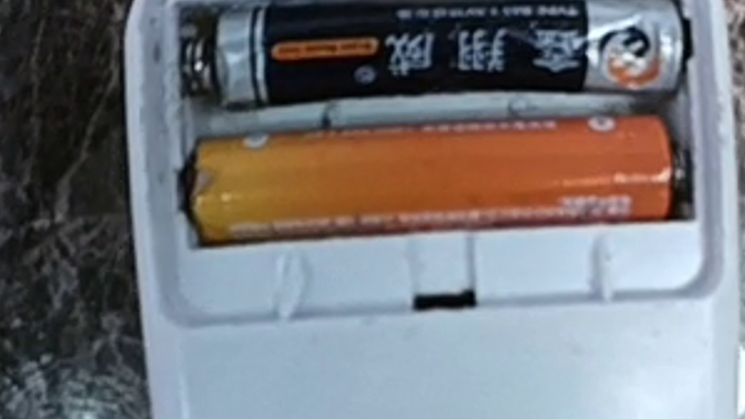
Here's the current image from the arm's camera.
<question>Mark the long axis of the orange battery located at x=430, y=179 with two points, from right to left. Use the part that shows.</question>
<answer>x=674, y=167 and x=187, y=200</answer>
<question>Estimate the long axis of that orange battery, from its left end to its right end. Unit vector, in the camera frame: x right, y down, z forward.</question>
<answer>x=1.00, y=-0.07, z=-0.07</answer>
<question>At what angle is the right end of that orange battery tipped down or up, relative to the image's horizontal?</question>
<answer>Up by 4°</answer>
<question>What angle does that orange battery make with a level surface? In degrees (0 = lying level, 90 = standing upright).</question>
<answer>0°</answer>
